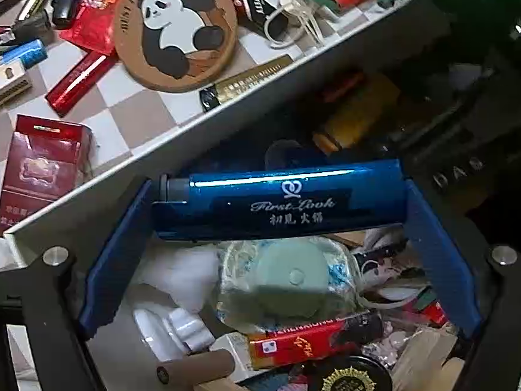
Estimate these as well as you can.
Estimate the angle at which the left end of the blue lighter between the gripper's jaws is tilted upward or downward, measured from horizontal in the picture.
6° downward.
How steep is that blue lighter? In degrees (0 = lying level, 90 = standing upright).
12°.
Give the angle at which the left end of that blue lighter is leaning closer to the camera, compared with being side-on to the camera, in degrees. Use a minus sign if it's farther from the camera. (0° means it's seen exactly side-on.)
-1
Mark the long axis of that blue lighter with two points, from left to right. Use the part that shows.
[152, 213] and [406, 187]
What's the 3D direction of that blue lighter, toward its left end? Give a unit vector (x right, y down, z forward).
[-0.99, 0.09, 0.06]
